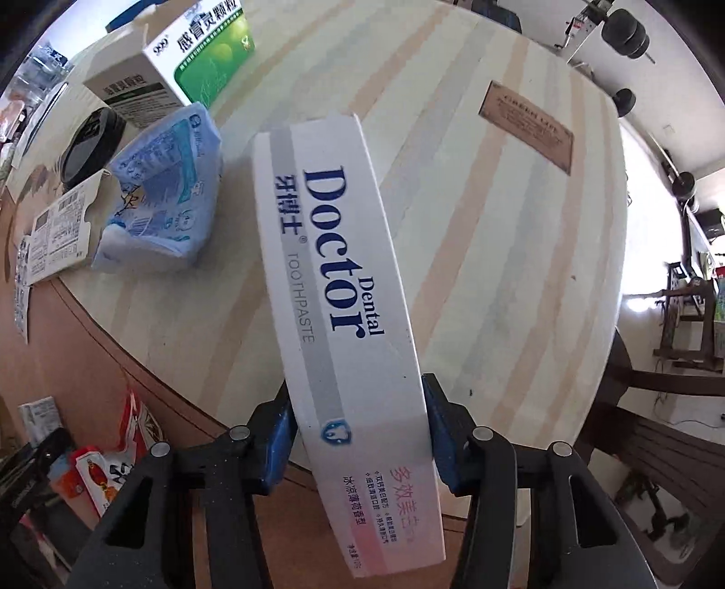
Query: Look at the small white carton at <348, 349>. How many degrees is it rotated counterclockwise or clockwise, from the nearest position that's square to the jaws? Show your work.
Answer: Ends: upper <299, 121>; lower <404, 572>
Axis, lower to upper (right, down, forward): (-0.22, -0.97, 0.06)
Fingers: (-0.02, -0.22, 0.98)
Result: 13° counterclockwise
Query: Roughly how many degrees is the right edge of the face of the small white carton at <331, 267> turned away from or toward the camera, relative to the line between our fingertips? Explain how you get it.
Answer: Normal (right, down, forward): (0.08, -0.02, -1.00)
Line between the fingertips: (1.00, 0.00, 0.02)
Result: 3° away
